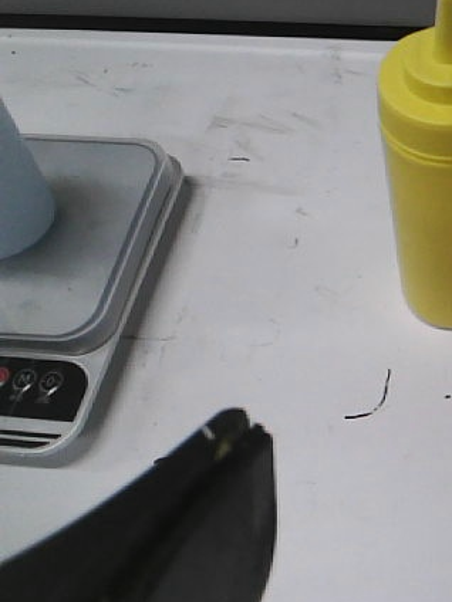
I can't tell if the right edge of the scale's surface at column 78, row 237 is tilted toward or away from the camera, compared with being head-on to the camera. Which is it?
toward the camera
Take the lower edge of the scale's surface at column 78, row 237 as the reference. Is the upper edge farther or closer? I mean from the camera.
farther
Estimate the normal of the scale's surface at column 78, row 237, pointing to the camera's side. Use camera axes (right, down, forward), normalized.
x=-0.25, y=-0.48, z=-0.84
